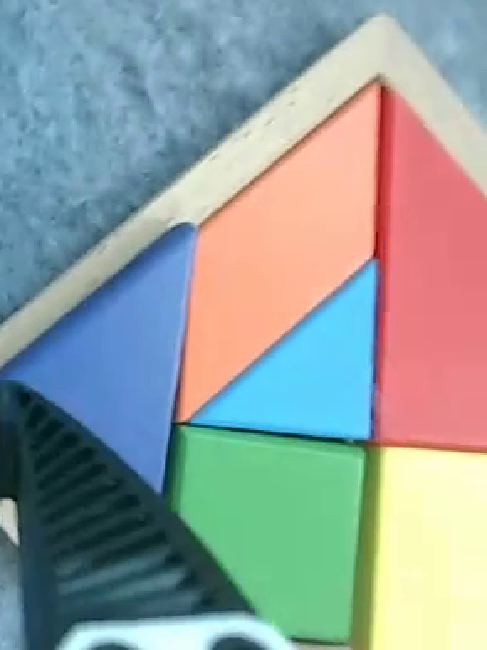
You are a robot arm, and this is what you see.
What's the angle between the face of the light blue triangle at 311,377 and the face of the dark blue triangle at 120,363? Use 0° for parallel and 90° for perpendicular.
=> 5 degrees
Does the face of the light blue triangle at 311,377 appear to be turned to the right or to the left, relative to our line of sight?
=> right
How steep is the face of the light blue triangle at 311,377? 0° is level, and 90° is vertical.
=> 3 degrees
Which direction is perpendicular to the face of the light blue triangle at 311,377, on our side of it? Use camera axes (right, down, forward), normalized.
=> x=0.37, y=-0.02, z=-0.93
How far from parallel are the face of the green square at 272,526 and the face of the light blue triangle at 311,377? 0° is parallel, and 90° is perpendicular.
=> 3 degrees
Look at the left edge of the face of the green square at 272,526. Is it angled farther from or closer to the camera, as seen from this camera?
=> closer
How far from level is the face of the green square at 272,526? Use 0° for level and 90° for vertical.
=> 2 degrees
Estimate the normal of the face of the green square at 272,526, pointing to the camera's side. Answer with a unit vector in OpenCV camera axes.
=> x=0.38, y=0.03, z=-0.93
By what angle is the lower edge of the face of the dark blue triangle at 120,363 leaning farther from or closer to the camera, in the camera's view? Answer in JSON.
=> {"direction": "farther", "degrees": 4}
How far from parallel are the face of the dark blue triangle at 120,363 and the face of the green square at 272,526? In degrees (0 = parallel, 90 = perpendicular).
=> 6 degrees
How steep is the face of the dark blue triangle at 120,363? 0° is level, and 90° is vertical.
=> 7 degrees
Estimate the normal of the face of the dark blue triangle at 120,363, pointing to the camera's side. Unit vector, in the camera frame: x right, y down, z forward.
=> x=0.28, y=0.01, z=-0.96
